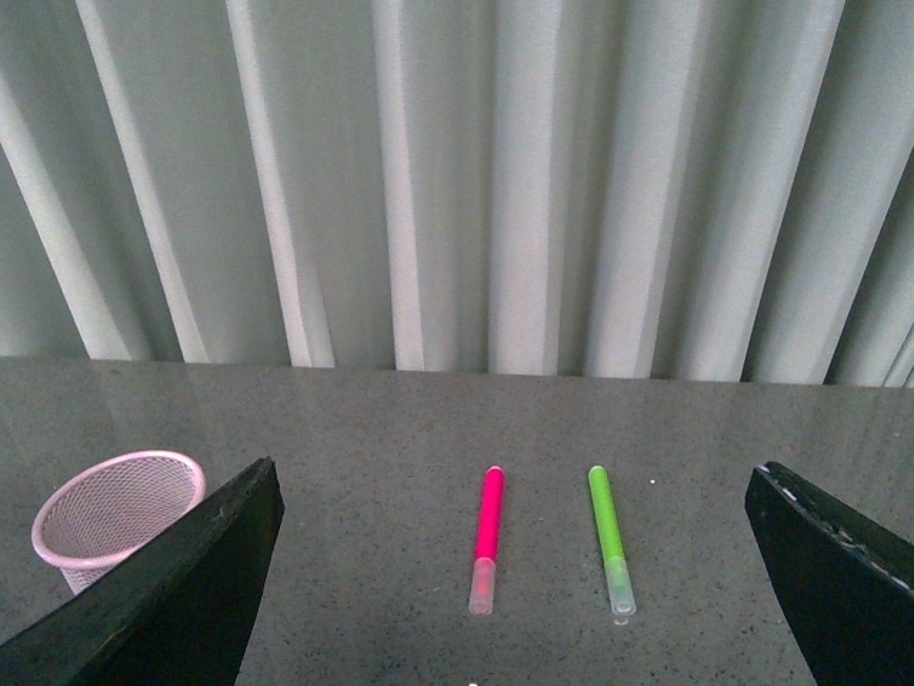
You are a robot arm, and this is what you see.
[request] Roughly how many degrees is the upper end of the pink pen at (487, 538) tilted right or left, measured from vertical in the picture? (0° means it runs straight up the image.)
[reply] Right by 6°.
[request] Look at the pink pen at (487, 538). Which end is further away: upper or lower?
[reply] The upper end.
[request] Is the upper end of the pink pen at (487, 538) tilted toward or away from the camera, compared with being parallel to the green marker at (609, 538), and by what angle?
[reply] Toward the camera by 1°.
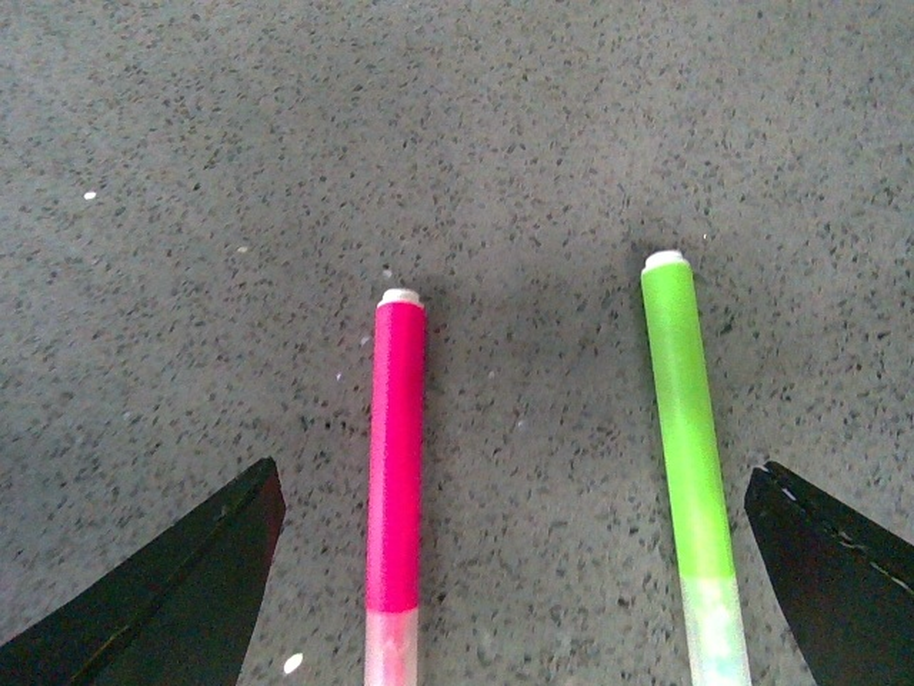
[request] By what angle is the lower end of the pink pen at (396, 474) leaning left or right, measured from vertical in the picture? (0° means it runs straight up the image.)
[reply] Left by 2°.
